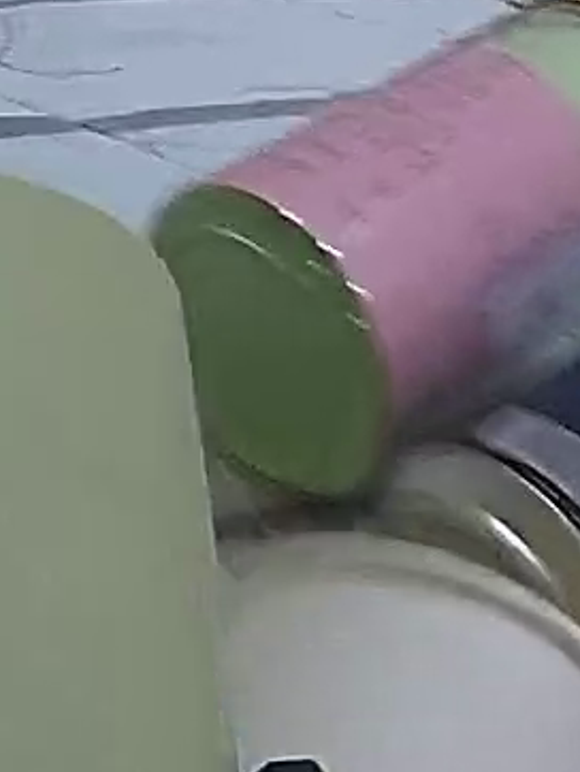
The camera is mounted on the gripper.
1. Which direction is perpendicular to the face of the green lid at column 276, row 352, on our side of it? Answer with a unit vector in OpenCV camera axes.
x=-0.65, y=0.40, z=-0.65
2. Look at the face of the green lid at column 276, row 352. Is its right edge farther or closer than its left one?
closer
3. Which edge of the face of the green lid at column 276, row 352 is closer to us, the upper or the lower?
upper
